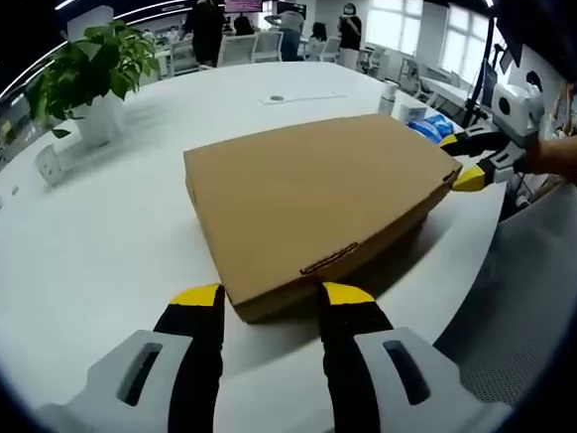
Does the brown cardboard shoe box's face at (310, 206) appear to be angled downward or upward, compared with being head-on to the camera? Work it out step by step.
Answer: Normal (right, down, forward): [0.07, -0.63, -0.77]
Result: upward
